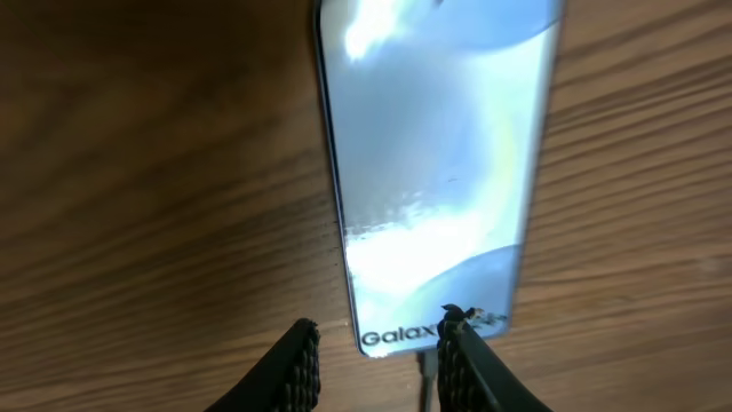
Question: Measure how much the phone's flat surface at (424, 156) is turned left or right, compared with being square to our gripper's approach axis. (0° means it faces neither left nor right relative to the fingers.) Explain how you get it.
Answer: Normal (right, down, forward): [0.13, 0.50, -0.86]
Fingers: [0.01, -0.44, 0.90]
Result: 8° right

